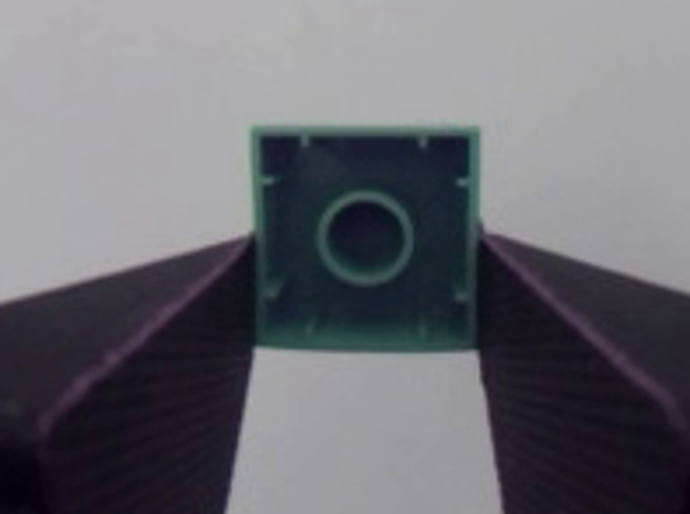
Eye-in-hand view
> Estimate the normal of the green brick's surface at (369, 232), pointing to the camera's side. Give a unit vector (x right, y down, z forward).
[-0.08, 0.18, -0.98]
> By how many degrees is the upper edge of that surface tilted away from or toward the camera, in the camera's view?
8° toward the camera
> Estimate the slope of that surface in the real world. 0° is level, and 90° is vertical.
15°
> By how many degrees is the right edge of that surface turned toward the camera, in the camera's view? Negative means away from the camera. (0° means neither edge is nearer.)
3
